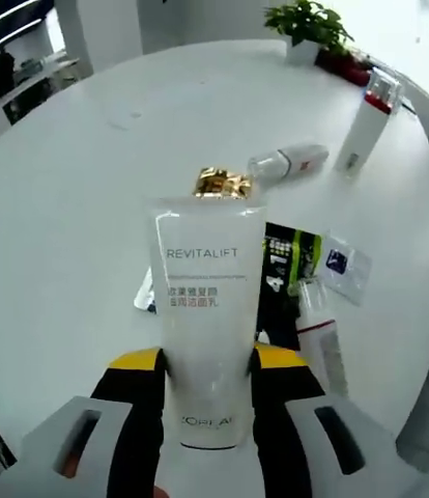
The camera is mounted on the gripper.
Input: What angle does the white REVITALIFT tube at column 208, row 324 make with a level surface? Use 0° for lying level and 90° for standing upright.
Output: 36 degrees
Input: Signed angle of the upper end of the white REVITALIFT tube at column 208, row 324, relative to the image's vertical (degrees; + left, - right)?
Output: 0
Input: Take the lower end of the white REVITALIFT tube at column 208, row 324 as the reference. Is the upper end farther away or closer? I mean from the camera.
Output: closer
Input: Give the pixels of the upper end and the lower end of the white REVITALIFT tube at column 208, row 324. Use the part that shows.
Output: column 208, row 197 and column 206, row 448
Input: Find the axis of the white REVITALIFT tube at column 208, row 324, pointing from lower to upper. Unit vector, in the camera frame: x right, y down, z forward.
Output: (0.00, -0.99, -0.15)
